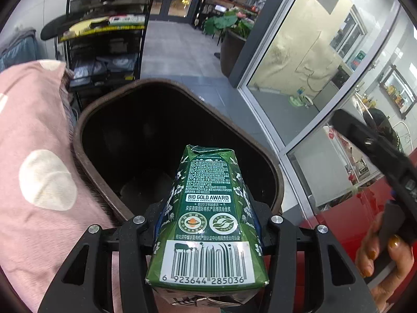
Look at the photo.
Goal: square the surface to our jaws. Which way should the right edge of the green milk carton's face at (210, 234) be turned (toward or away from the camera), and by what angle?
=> turn it toward the camera by 1°
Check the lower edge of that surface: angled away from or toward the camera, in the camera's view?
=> toward
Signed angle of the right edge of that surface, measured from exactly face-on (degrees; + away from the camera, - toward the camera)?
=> 2
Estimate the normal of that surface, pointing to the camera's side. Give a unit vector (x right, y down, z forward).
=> [0.03, -0.86, -0.51]
